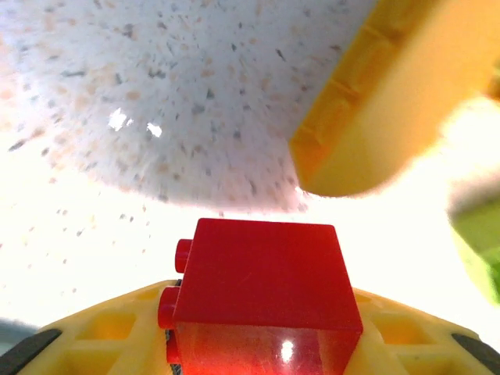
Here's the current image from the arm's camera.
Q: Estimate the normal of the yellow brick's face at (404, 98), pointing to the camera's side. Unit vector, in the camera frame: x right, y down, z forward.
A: [-0.04, 0.51, -0.86]
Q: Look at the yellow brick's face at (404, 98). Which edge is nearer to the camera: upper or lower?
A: upper
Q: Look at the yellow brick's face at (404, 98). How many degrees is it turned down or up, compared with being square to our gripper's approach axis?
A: 3 degrees down
